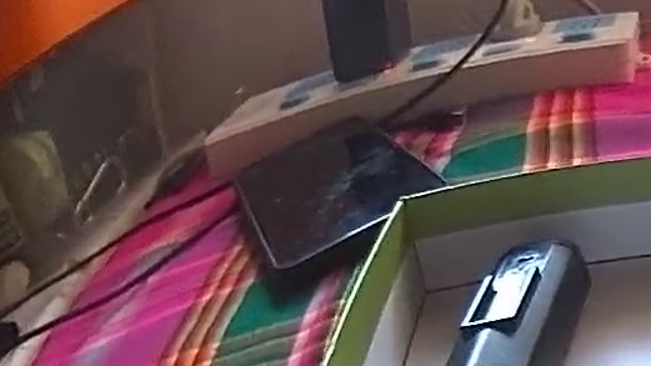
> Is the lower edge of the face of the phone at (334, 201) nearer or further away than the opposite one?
nearer
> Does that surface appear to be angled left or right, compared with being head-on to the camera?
left
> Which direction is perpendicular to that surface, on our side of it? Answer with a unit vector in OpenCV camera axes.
[-0.32, -0.89, -0.33]
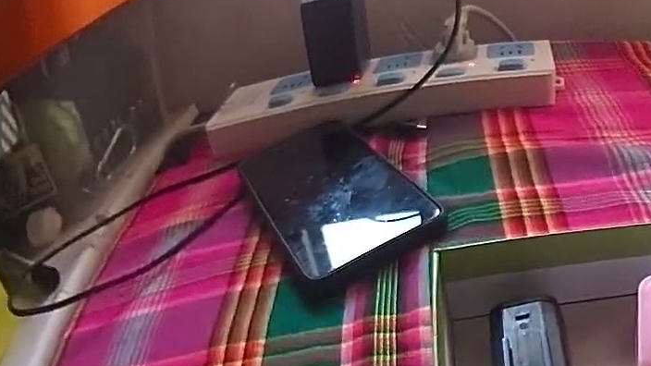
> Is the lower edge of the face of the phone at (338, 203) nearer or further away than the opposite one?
nearer
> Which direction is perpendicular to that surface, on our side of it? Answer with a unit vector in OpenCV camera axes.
[-0.26, -0.84, -0.47]
